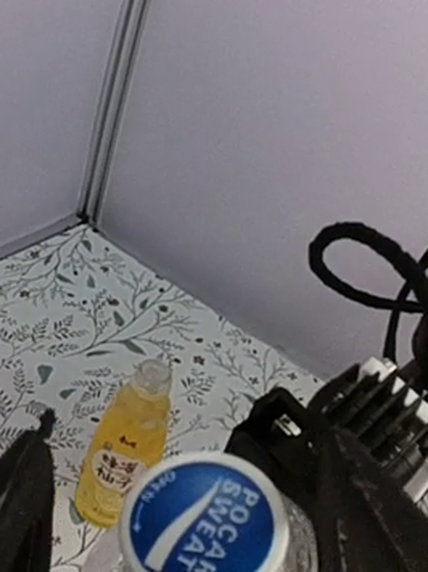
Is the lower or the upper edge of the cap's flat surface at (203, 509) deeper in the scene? Upper.
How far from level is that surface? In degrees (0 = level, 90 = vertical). 25°.
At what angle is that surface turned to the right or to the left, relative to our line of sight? 3° left.
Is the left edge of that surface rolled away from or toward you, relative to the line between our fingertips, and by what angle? 4° away.
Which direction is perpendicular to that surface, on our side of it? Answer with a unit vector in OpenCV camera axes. [-0.04, -0.58, -0.81]
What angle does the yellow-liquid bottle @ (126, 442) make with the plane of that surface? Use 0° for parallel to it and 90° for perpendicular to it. 53°.
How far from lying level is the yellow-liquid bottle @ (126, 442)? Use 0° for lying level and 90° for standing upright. 77°.
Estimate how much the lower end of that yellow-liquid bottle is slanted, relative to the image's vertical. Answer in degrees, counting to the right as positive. -27
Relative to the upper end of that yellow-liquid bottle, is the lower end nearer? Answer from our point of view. No.
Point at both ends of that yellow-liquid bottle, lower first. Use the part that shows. (87, 519) and (165, 363)
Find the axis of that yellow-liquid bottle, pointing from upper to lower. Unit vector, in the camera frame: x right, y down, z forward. [-0.39, 0.82, 0.41]
